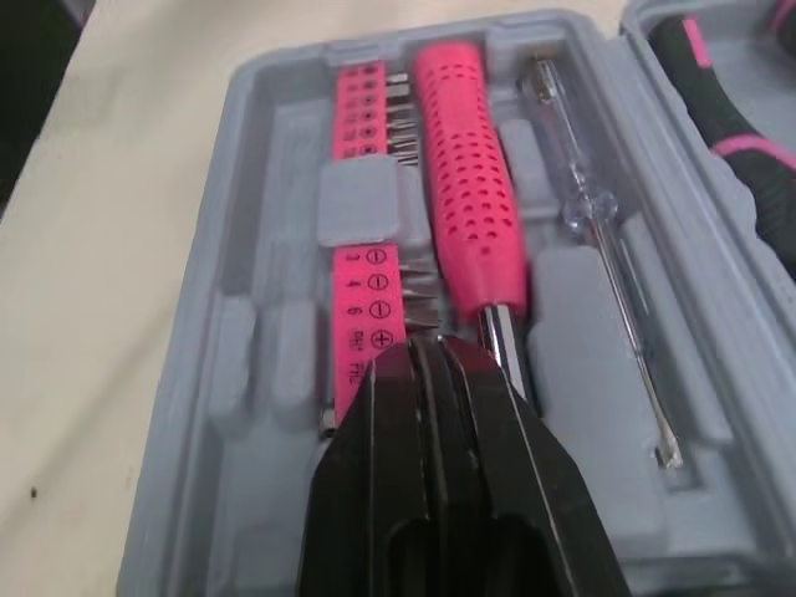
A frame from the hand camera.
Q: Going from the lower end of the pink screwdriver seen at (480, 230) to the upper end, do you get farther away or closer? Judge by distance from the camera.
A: Farther away
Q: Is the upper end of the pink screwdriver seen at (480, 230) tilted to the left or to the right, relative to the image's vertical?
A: Left
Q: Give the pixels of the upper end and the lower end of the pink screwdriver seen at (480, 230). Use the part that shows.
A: (441, 42) and (516, 406)
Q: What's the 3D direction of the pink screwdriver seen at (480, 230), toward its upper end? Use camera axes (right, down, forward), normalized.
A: x=-0.07, y=-0.86, z=0.51
